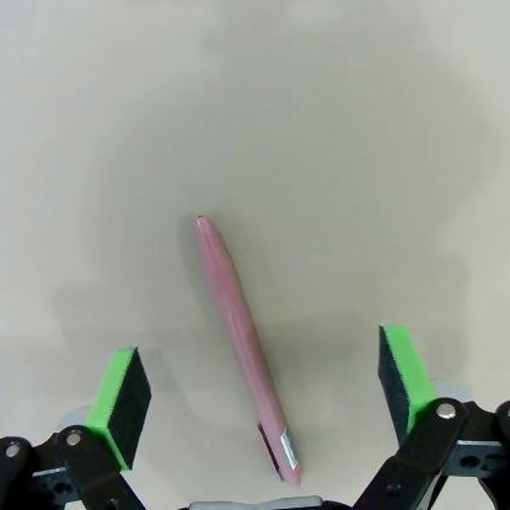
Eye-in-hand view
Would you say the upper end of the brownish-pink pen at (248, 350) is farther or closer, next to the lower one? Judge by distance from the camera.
Closer
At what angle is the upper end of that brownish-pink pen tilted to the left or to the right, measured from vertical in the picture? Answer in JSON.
{"direction": "left", "degrees": 19}
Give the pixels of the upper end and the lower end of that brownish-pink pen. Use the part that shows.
(203, 215) and (295, 485)
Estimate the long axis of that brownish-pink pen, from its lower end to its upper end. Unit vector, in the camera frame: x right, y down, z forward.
x=-0.25, y=-0.87, z=-0.42
